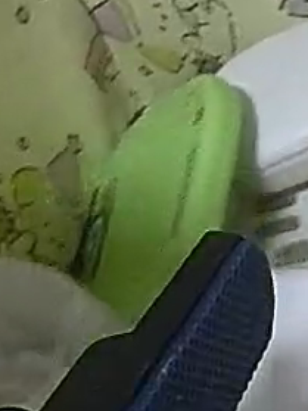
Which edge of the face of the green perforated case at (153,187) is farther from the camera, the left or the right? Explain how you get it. Normal (right, down, forward): (-0.90, -0.28, -0.34)
Result: The left edge
